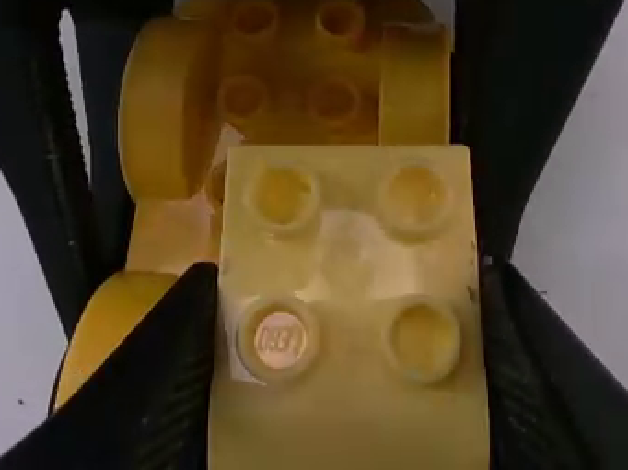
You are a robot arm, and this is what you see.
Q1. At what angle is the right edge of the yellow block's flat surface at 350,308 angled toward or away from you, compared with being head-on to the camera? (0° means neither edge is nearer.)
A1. 1° toward.

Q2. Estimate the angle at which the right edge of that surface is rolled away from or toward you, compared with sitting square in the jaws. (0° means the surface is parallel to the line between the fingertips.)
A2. 1° toward.

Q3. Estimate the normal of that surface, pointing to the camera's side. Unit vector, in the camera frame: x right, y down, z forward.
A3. x=-0.06, y=-0.16, z=-0.99

